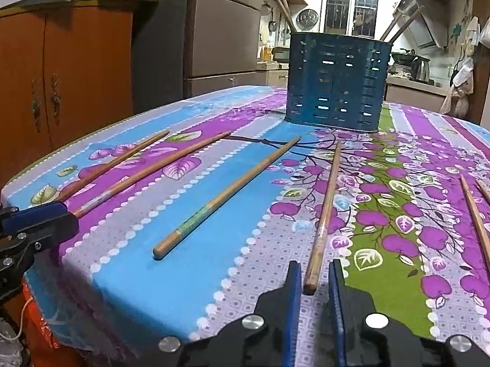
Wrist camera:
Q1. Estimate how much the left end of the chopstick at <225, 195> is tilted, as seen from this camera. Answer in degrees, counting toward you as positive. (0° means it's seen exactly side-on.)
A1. 52

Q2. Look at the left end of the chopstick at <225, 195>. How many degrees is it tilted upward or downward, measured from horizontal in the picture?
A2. 39 degrees down

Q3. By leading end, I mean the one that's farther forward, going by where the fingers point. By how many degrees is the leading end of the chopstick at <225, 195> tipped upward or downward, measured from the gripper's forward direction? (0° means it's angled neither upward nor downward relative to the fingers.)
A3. 15 degrees up

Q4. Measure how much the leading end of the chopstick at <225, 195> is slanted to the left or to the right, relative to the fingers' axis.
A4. 18 degrees right

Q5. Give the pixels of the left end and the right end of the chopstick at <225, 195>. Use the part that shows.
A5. <153, 257> and <301, 137>

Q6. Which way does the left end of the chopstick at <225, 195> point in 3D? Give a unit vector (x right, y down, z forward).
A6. (-0.50, 0.41, -0.76)

